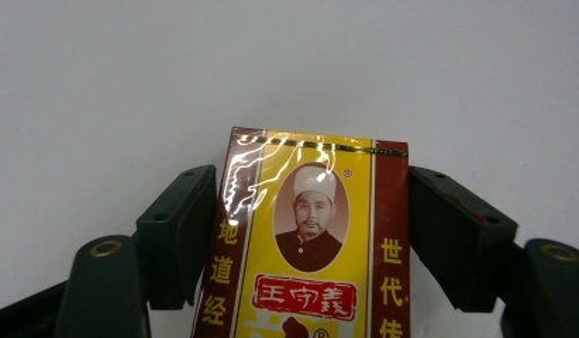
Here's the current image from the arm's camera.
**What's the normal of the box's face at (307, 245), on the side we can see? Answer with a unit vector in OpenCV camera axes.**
(-0.01, -0.35, -0.94)

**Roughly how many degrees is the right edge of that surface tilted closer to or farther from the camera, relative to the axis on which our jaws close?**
Closer to the camera by 2 degrees.

